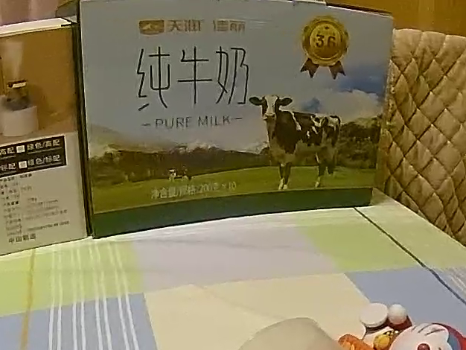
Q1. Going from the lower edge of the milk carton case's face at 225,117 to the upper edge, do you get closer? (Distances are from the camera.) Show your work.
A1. Normal (right, down, forward): [0.41, 0.25, -0.88]
Result: yep

